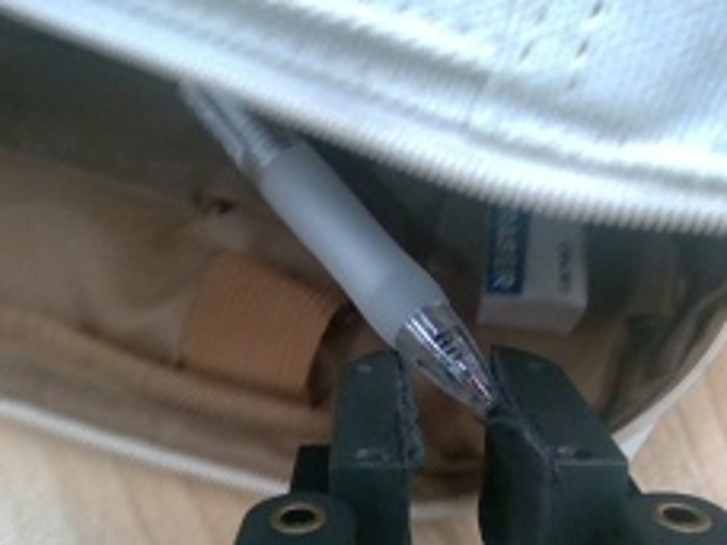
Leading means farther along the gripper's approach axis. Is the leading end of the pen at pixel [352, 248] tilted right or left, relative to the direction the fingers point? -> left
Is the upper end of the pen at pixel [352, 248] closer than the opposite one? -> no
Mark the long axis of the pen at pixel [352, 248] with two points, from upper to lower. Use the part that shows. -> [193, 77] and [497, 405]
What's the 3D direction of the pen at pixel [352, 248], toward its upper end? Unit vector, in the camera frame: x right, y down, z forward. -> (-0.59, -0.64, 0.50)
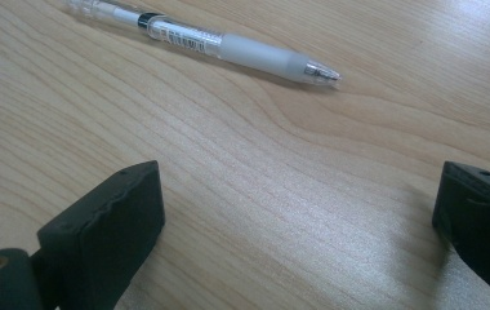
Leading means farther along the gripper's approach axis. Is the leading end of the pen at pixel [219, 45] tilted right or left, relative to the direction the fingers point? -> left
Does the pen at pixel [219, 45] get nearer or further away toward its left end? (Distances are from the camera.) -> further away
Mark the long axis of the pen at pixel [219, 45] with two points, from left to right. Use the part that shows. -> [66, 2] and [339, 79]
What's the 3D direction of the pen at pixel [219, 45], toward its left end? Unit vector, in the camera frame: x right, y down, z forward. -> (-0.91, -0.33, 0.27)
